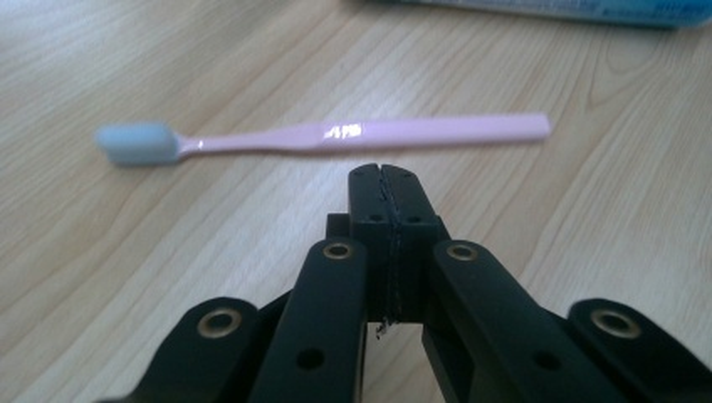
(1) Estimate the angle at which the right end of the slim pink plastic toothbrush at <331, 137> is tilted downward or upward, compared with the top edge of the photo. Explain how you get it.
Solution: Ends: right <550, 126>; left <98, 151>
Result: 3 degrees up
